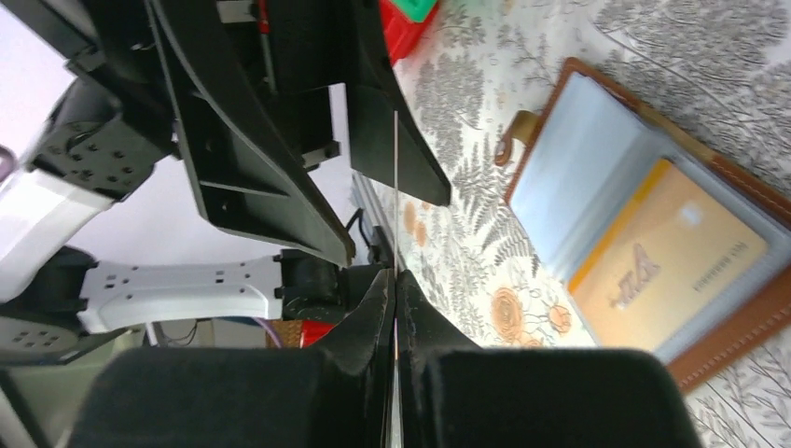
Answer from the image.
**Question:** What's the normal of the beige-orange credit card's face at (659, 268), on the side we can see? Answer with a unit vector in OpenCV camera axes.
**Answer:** x=-0.95, y=-0.02, z=-0.31

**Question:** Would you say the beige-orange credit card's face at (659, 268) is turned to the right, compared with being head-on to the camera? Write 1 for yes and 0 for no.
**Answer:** 0

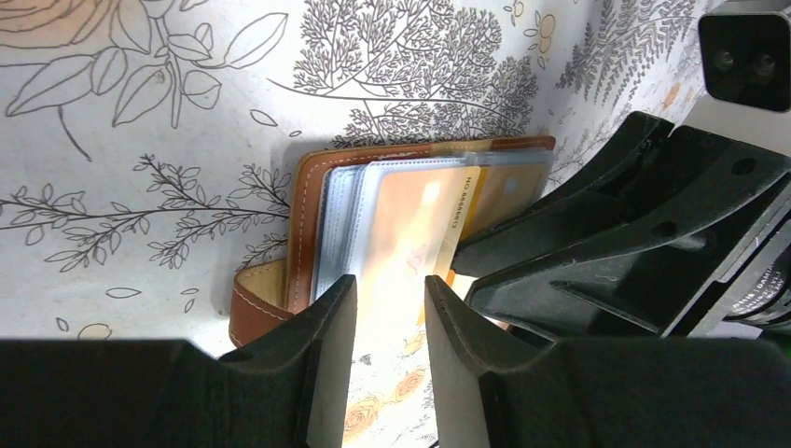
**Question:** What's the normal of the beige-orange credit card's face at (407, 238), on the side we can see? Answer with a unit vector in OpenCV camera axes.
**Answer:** x=0.59, y=0.49, z=-0.64

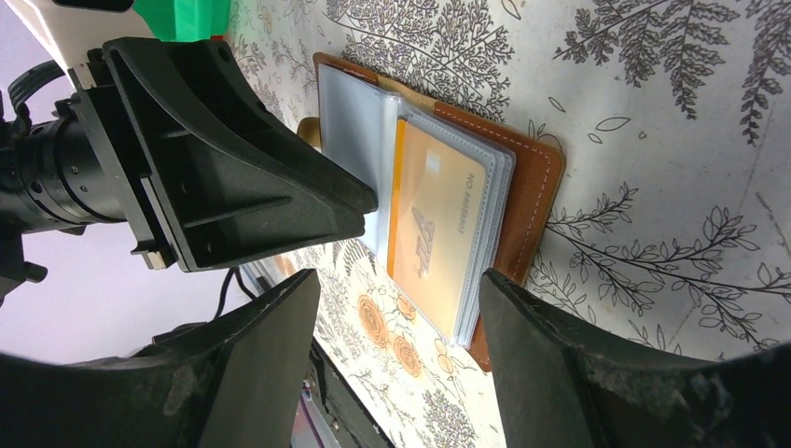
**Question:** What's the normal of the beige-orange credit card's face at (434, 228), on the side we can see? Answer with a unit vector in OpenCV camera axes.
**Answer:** x=-0.84, y=0.25, z=-0.49

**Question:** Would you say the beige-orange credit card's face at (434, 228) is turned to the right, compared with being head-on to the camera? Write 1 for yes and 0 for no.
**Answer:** 0

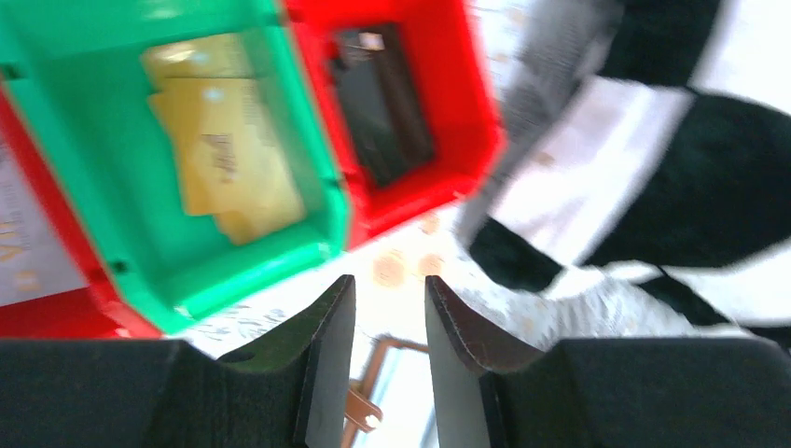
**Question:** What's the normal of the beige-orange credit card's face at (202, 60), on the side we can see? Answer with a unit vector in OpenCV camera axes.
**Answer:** x=0.42, y=0.11, z=-0.90

